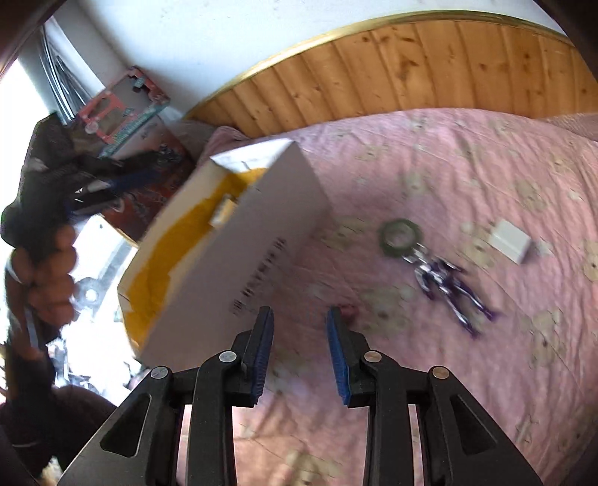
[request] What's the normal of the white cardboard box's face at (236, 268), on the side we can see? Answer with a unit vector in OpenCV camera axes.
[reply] x=0.74, y=0.14, z=-0.65
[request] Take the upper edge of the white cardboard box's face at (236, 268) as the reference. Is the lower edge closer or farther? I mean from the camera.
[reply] Farther
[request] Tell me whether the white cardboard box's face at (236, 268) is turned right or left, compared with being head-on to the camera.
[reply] Right
